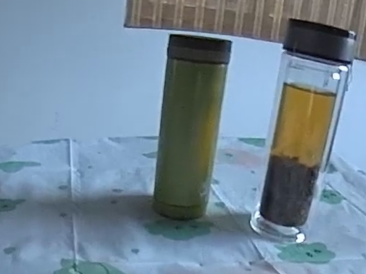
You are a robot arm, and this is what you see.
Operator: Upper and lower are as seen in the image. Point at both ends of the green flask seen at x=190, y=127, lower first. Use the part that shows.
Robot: x=178, y=220 and x=202, y=36
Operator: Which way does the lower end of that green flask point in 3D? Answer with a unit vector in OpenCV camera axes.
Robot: [-0.11, 0.96, 0.26]
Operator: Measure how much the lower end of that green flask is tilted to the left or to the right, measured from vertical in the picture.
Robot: 8 degrees left
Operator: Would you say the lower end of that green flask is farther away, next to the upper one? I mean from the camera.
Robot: yes
